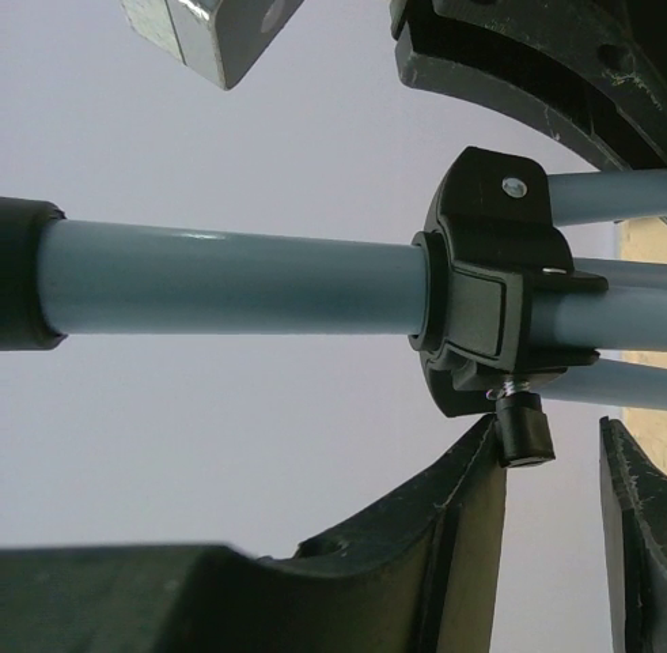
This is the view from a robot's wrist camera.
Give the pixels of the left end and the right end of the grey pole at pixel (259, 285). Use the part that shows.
(40, 281) and (426, 288)
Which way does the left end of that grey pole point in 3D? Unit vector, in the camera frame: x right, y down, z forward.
x=-1.00, y=0.01, z=-0.07
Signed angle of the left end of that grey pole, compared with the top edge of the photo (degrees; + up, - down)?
1
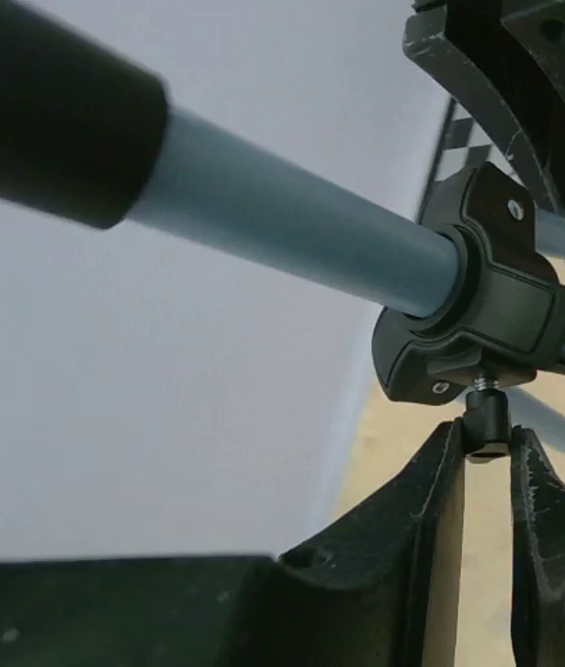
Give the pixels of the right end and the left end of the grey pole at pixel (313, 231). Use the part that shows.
(452, 287) and (148, 165)
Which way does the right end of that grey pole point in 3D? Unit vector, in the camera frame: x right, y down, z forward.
x=0.81, y=0.20, z=0.55
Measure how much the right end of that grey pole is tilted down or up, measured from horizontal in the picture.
22 degrees down
